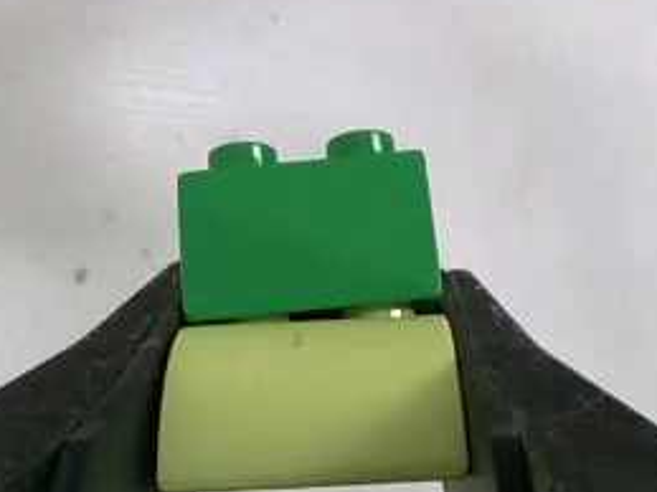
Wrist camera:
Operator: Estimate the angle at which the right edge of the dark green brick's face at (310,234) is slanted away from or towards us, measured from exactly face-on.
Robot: 1° towards us
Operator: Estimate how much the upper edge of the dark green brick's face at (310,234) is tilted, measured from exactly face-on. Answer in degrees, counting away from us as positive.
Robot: 15
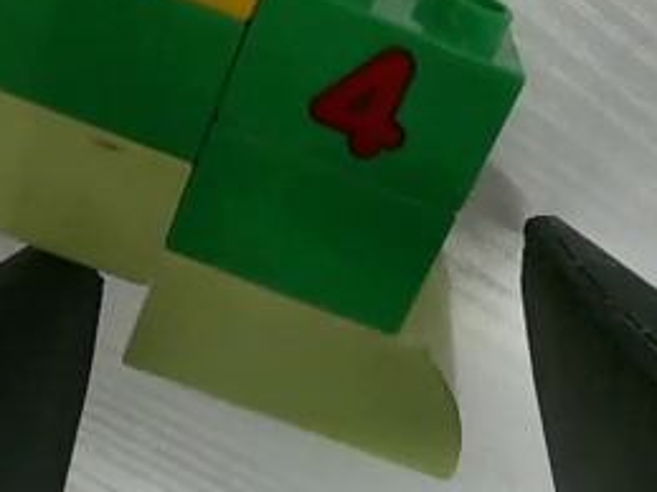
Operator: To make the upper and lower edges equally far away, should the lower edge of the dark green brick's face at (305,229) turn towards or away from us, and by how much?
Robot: turn it 28° towards us
